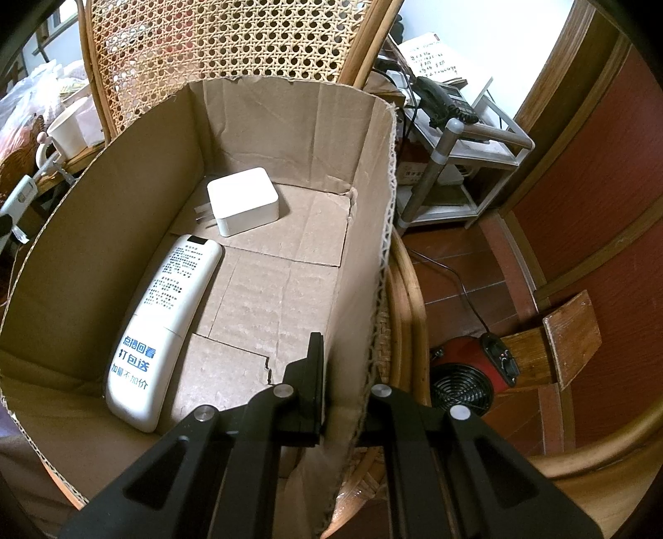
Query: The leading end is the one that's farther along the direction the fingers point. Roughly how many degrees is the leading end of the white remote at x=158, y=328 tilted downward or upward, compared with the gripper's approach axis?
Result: Up by 41°.
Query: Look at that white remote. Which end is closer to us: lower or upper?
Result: Lower.
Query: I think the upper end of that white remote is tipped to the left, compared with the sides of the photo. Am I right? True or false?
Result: False.
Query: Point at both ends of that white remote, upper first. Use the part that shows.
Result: x=201, y=233 and x=131, y=427
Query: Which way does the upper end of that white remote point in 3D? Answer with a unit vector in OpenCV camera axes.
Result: (0.12, -0.81, 0.57)
